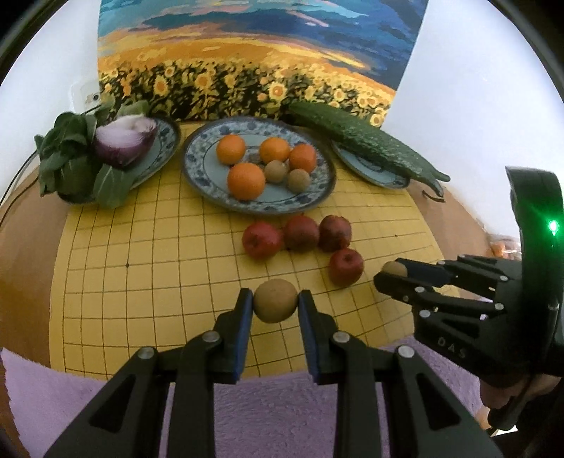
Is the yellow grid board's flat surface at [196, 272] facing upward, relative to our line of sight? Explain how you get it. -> Normal (right, down, forward): [0.24, -0.55, -0.80]
Result: yes
